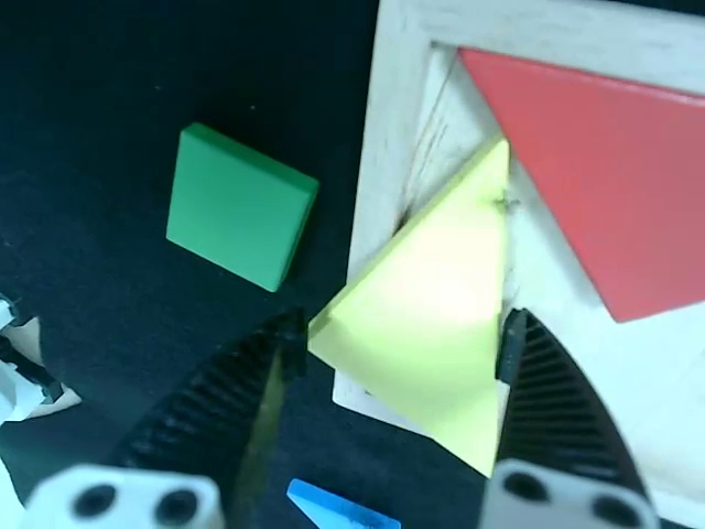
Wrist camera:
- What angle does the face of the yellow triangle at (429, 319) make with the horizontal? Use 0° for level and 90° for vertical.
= 3 degrees
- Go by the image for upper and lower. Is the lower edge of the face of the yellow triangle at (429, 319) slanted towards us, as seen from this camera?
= No
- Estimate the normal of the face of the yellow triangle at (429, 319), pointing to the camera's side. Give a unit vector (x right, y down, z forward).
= [-0.23, 0.53, -0.82]
